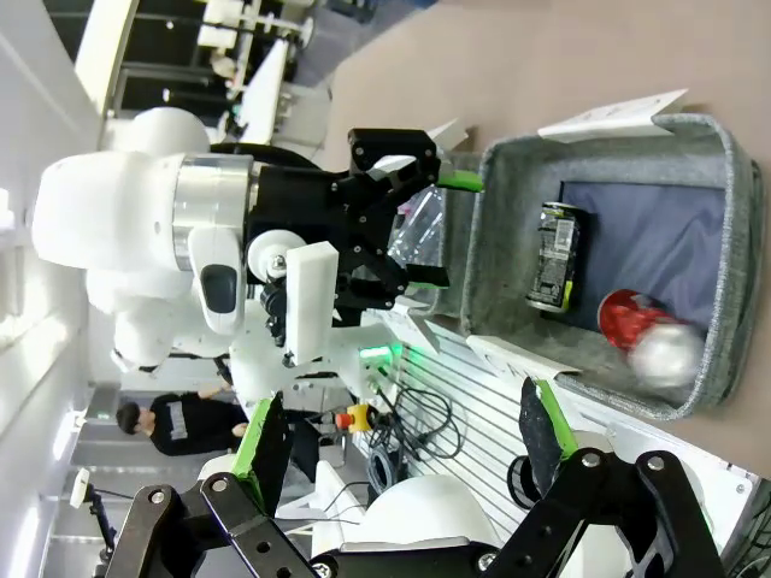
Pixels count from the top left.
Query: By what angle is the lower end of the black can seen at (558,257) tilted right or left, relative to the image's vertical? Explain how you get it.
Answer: Ends: lower (550,312); upper (564,203)
Result: 8 degrees left.
